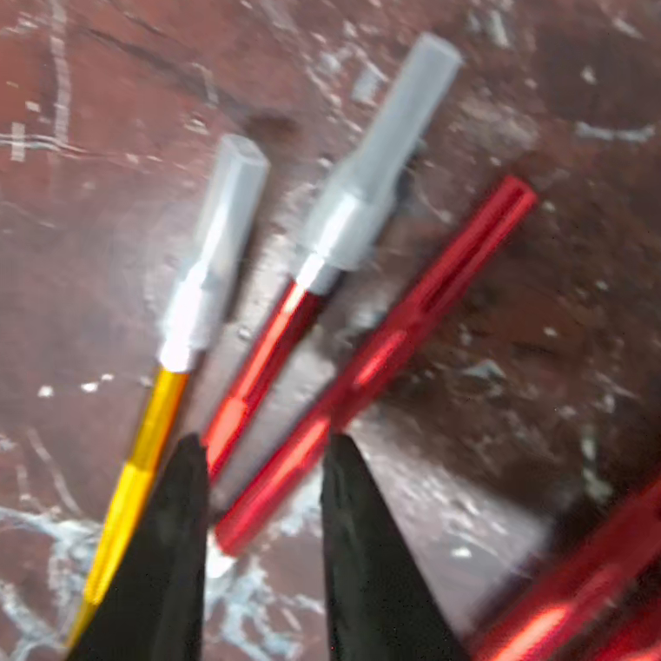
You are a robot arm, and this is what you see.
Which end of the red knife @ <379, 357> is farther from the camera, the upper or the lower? Lower.
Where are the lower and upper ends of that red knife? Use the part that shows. <218, 547> and <527, 183>
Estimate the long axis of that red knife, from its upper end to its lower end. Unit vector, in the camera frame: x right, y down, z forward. x=-0.57, y=0.65, z=0.51
